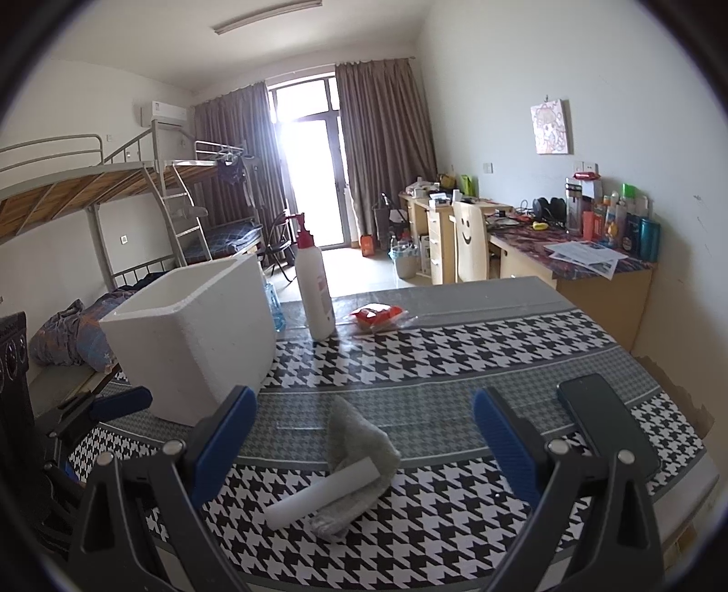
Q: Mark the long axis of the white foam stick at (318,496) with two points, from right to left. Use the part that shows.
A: (375,465) and (260,523)
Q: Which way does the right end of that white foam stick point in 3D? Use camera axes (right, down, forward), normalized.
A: [0.84, -0.43, 0.32]
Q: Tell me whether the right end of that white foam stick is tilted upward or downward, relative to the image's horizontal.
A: up
